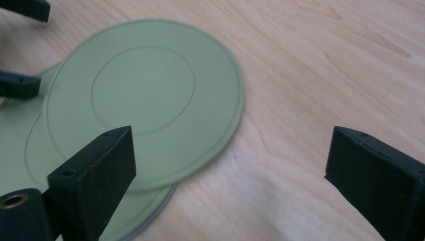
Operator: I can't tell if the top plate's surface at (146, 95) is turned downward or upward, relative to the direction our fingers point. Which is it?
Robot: up
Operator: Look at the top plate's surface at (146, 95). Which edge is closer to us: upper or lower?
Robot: lower
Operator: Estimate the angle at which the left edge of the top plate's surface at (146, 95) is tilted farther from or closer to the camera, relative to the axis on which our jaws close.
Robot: closer by 1°
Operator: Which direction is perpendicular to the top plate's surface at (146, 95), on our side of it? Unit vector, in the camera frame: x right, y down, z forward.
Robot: [0.02, -0.41, -0.91]
